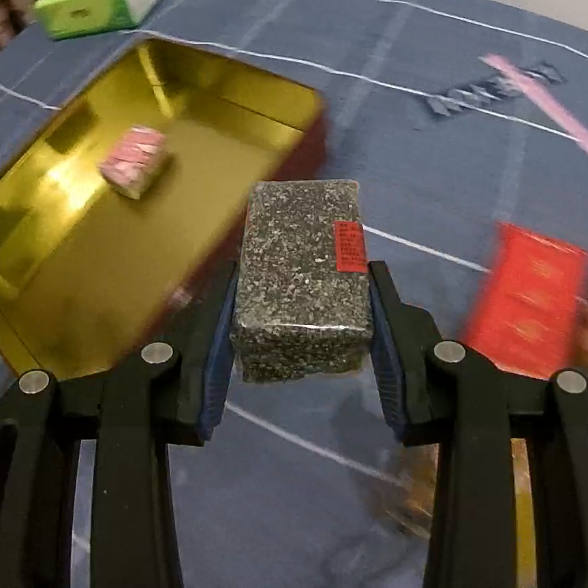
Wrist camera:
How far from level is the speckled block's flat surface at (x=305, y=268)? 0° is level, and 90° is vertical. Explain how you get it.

Normal (right, down, forward): (0.01, -0.53, -0.85)
Up: (-0.12, -0.34, -0.93)
Result: 14°.

